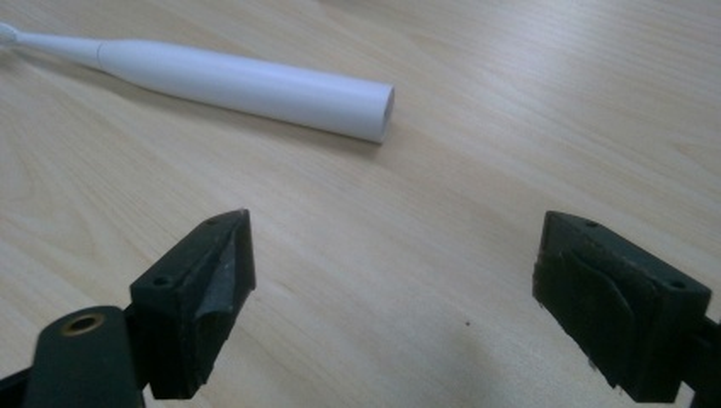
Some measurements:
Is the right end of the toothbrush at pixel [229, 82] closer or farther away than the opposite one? Closer.
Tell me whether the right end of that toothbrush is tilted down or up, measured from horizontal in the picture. Down.
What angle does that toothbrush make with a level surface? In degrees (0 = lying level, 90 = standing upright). 0°.
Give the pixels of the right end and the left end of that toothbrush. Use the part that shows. [390, 118] and [0, 31]
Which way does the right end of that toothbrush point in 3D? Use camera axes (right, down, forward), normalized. x=0.96, y=0.25, z=-0.15
